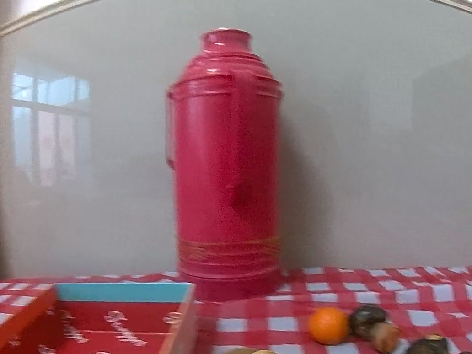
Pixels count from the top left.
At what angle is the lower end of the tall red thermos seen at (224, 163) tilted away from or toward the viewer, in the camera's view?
1 degree away
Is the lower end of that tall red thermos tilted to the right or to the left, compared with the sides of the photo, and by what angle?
1 degree right
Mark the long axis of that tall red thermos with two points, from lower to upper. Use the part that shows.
(228, 300) and (224, 28)
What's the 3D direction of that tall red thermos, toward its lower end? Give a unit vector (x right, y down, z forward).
[0.02, 1.00, 0.05]
